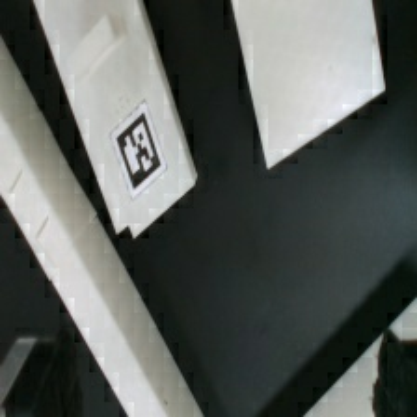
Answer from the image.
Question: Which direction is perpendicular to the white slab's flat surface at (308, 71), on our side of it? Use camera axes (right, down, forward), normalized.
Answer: (-0.11, 0.30, -0.95)

